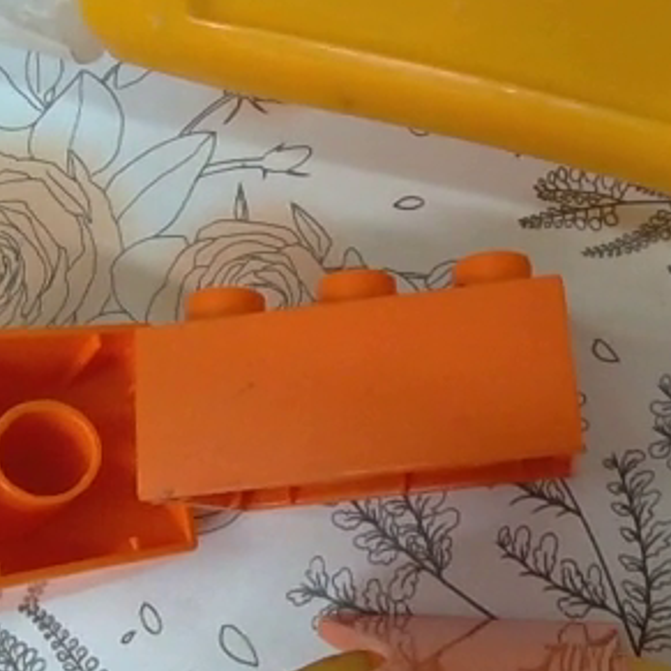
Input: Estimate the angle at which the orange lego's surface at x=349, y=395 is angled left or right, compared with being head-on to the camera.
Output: 14 degrees left
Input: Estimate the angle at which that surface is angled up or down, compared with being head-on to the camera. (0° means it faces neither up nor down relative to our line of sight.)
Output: 8 degrees up
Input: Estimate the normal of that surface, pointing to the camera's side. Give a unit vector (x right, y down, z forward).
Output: [-0.25, -0.21, -0.95]
